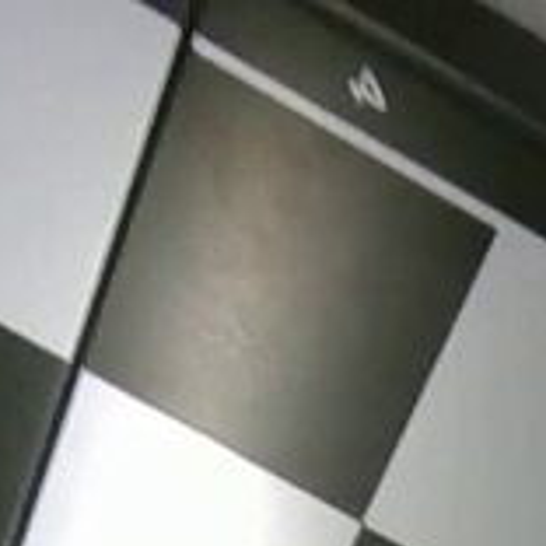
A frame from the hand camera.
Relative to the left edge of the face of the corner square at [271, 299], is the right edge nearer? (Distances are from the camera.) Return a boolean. True
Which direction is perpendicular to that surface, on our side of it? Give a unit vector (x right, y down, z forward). (-0.31, 0.09, -0.95)
